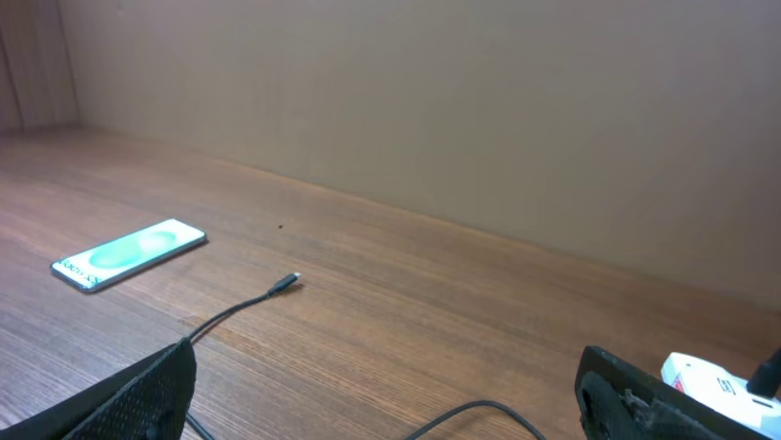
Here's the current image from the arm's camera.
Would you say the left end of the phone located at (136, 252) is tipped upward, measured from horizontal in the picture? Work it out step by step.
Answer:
Ends: left (59, 284); right (200, 224)
Result: nope
